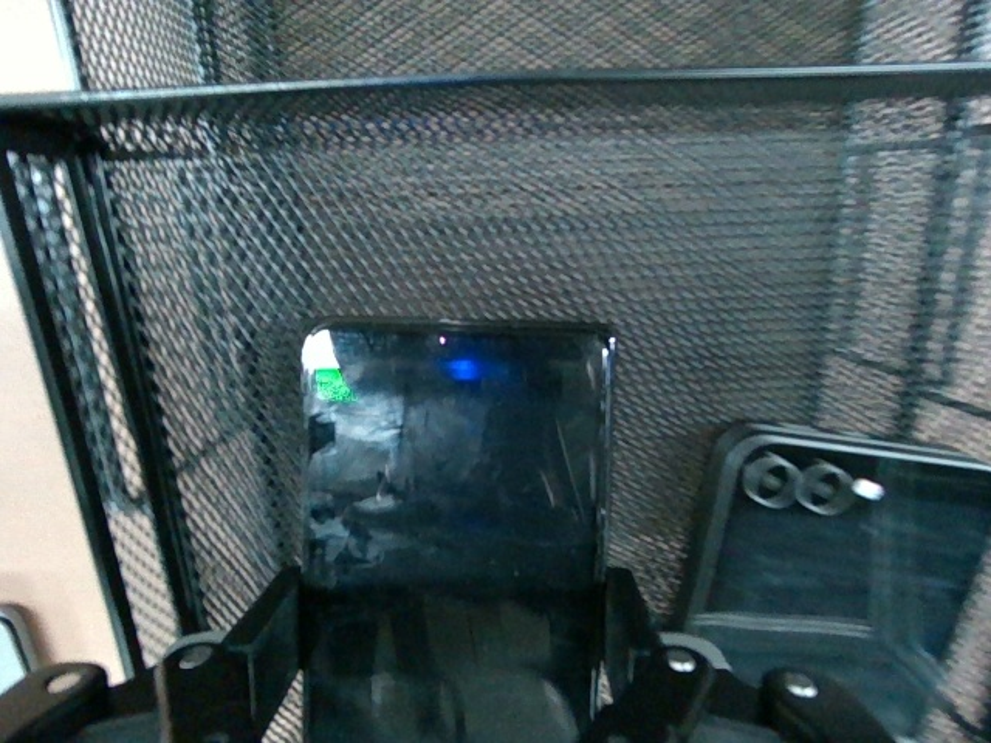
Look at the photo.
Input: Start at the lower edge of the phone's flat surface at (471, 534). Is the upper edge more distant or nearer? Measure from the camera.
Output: nearer
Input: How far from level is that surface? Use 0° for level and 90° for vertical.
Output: 10°
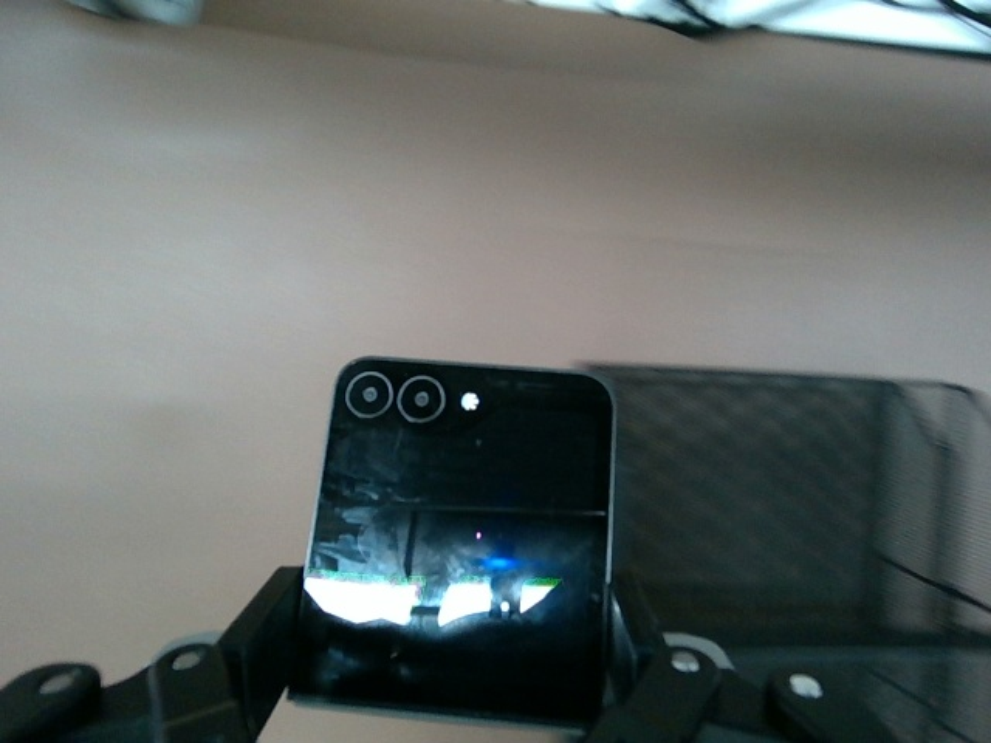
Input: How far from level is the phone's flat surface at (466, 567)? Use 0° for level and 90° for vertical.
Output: 8°
